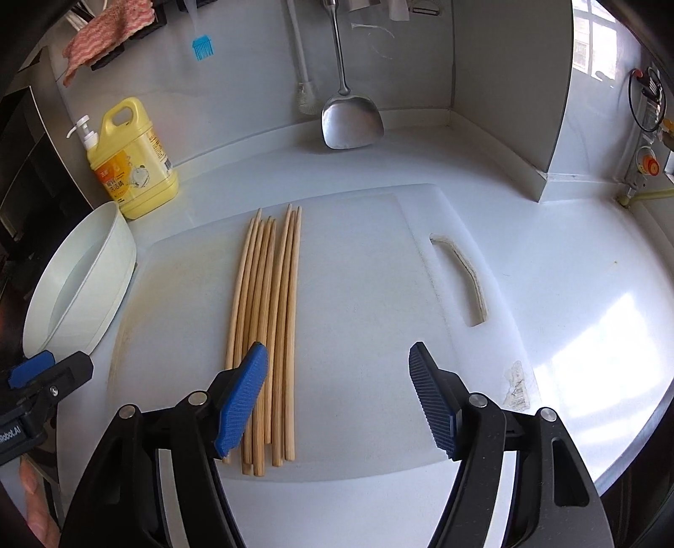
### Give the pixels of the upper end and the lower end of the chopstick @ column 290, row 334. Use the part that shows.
column 299, row 206 and column 289, row 460

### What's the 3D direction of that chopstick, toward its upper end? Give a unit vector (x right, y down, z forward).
(-0.05, -0.79, 0.61)

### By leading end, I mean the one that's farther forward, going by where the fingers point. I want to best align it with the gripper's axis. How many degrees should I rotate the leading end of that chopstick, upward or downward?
Turn it 40° down.

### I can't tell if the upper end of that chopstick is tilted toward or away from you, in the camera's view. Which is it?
Away.

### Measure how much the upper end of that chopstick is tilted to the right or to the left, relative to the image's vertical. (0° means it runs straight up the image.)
2° right.

